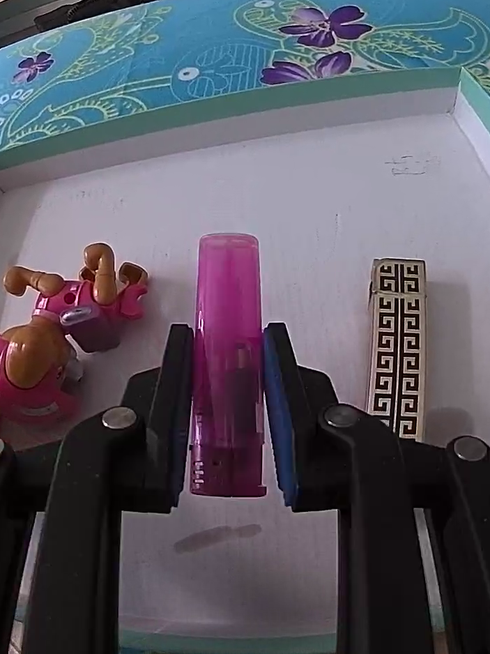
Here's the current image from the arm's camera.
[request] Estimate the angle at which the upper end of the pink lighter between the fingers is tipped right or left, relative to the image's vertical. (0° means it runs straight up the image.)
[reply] 0 deg.
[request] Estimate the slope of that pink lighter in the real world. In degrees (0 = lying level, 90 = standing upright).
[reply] 6 deg.
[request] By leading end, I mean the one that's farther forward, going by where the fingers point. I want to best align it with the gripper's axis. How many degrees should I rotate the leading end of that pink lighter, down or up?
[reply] Turn it down by 46 deg.
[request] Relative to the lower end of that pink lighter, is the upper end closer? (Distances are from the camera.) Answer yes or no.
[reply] No.
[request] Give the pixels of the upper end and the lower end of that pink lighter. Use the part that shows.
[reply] [225, 233] and [227, 498]
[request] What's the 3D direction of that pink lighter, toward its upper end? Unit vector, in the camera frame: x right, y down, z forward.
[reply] (-0.02, -0.96, 0.28)
